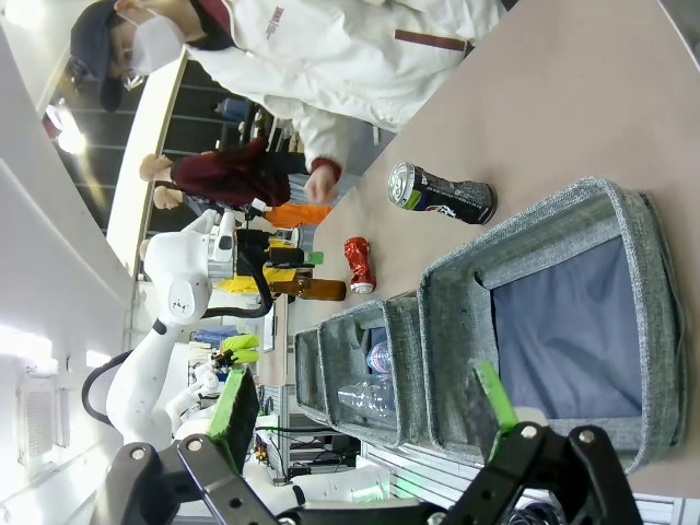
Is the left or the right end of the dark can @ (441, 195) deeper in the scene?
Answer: The right end.
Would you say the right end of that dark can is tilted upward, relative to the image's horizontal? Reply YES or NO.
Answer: NO
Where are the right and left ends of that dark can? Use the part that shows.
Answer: (495, 209) and (388, 182)
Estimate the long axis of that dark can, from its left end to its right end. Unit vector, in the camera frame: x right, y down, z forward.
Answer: x=0.95, y=0.16, z=0.26
